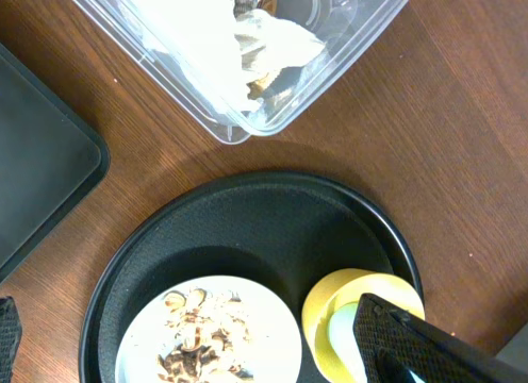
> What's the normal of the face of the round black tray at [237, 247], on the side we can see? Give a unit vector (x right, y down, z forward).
(0.37, 0.14, -0.92)
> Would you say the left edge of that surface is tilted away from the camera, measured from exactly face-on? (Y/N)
N
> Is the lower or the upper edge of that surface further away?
The lower edge.
